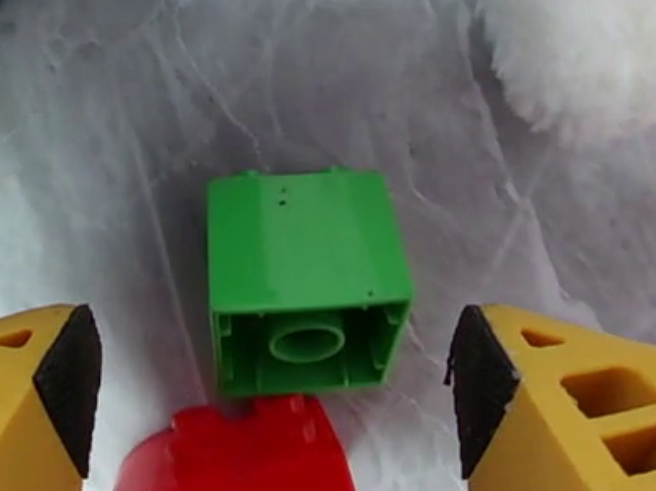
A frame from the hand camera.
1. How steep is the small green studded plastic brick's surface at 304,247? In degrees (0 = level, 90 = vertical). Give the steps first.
Normal (right, down, forward): [-0.02, -0.62, -0.78]
Up: [0.16, 0.14, -0.98]
Result: 47°
